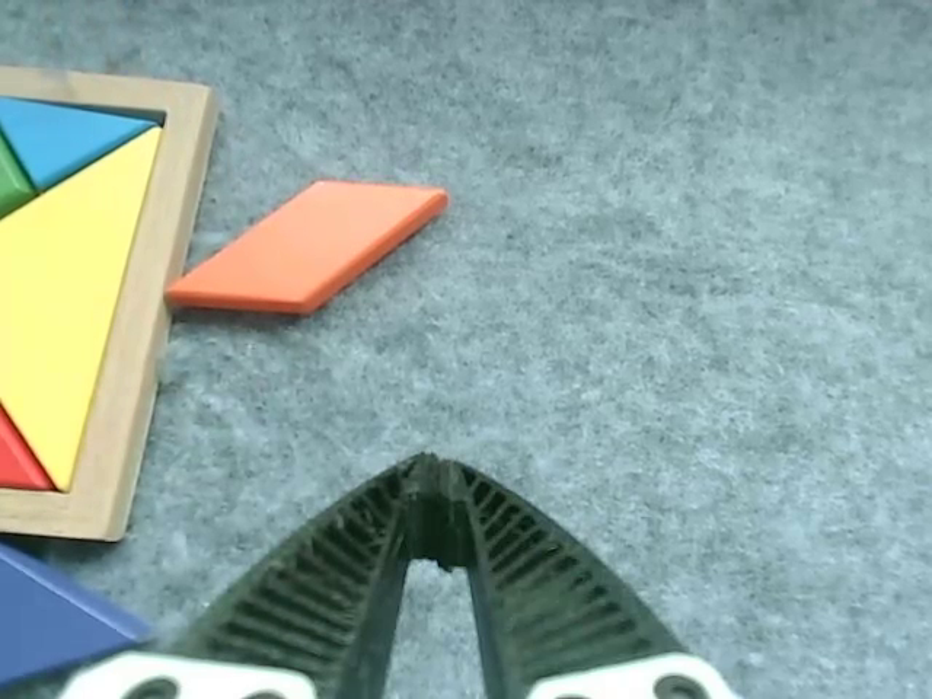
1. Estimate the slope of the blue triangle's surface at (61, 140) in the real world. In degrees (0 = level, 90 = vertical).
1°
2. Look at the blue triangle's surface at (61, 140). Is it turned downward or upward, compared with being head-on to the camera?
up
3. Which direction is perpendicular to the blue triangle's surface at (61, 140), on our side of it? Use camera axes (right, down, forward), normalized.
x=0.04, y=-0.31, z=-0.95
